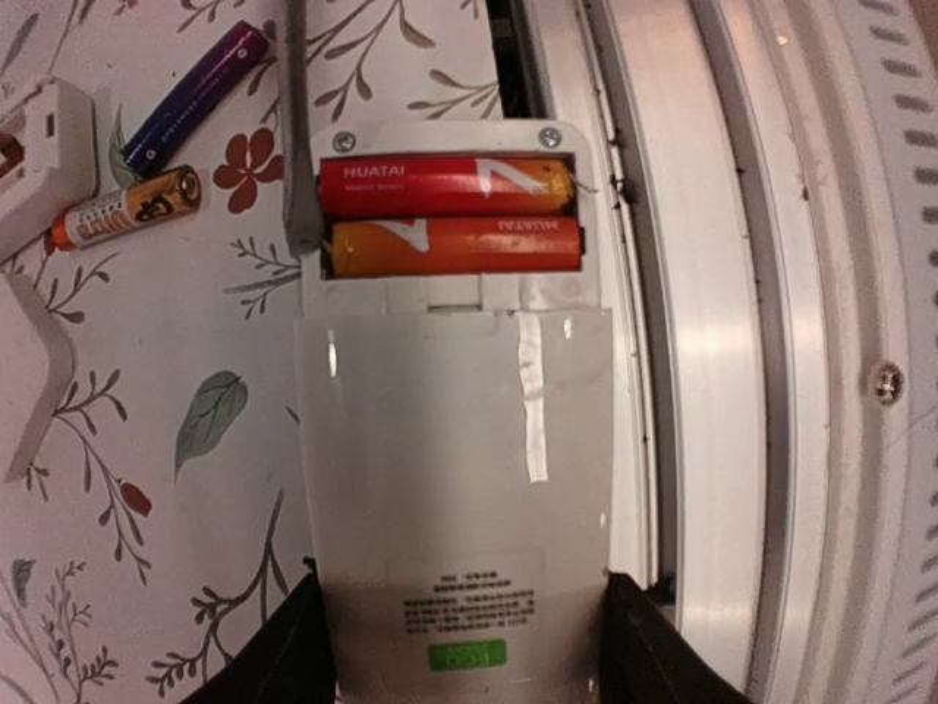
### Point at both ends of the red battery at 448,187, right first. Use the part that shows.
575,191 and 322,189

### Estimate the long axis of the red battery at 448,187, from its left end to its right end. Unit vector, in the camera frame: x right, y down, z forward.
[1.00, -0.01, 0.08]

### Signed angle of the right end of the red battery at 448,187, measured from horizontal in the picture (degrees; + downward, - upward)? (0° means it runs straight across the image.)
1

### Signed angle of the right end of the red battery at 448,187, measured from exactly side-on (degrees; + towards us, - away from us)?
-3

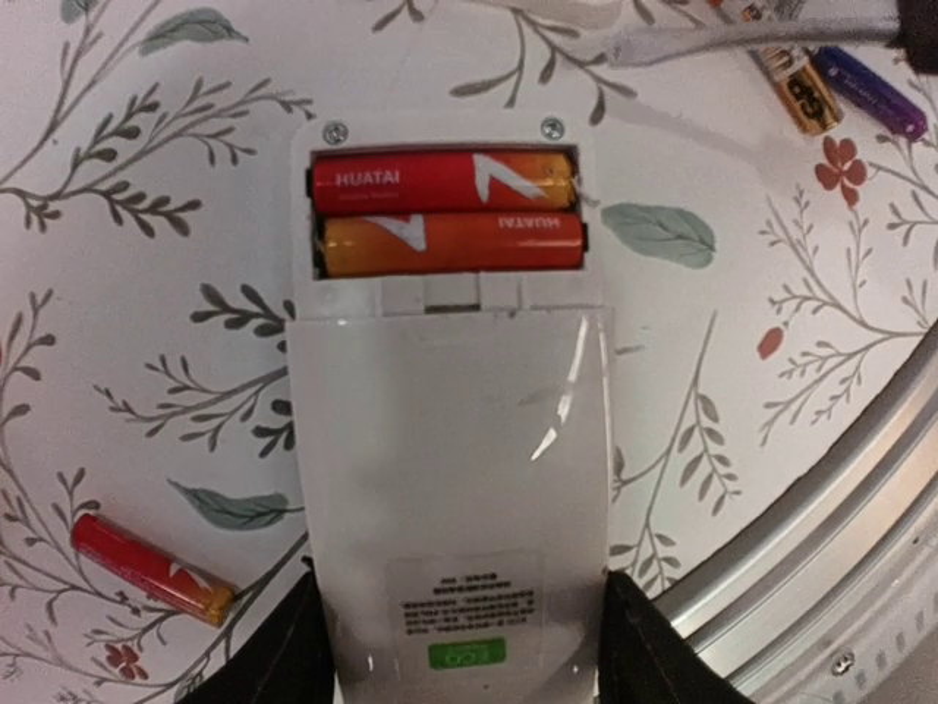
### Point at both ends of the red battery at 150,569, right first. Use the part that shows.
228,611 and 75,522

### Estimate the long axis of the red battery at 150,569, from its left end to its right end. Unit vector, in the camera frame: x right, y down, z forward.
[0.91, 0.40, 0.11]

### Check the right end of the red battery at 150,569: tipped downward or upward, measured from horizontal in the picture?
down

